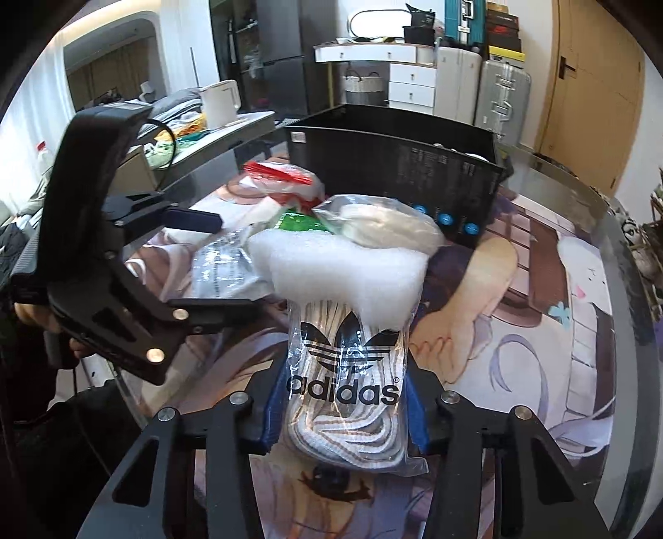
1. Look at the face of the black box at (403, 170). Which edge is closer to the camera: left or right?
right
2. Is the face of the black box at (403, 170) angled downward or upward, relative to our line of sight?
down
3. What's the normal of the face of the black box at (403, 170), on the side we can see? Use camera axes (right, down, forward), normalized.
x=-0.49, y=0.65, z=-0.58
